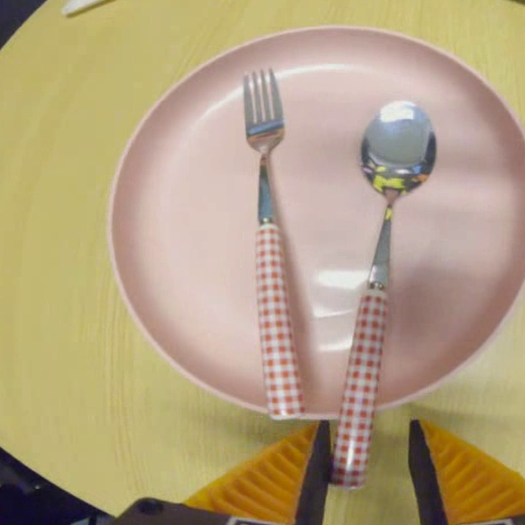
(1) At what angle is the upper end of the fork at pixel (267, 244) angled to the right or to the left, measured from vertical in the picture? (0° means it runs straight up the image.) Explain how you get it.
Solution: Ends: upper (266, 70); lower (291, 417)
Result: 4° left
